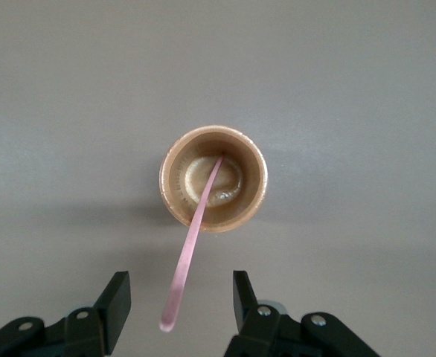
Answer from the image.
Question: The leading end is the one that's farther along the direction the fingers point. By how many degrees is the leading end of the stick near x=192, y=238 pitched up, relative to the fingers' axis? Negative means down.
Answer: 23

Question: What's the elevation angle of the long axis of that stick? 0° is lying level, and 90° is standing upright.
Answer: 60 degrees.

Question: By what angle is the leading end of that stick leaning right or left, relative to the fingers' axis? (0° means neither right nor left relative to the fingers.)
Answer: Right by 12 degrees.

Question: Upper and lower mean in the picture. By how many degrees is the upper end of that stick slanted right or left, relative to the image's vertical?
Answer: Right by 17 degrees.

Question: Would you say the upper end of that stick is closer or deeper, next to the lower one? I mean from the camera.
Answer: Deeper.

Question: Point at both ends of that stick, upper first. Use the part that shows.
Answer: x=217, y=156 and x=163, y=331

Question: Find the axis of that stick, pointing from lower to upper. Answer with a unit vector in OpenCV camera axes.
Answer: x=0.13, y=-0.49, z=0.87

